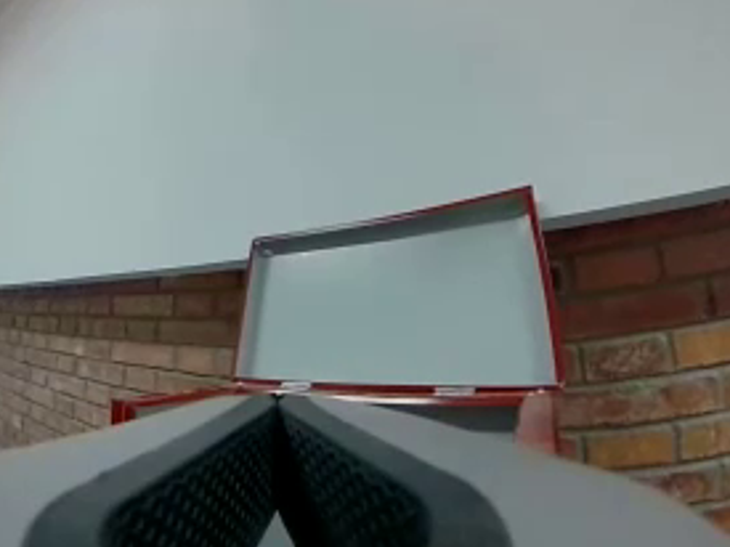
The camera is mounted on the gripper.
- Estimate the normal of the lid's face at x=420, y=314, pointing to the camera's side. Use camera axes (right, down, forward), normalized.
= [-0.40, -0.28, -0.87]
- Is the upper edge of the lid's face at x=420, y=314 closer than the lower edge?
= nope
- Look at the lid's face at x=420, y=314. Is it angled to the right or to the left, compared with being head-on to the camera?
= left
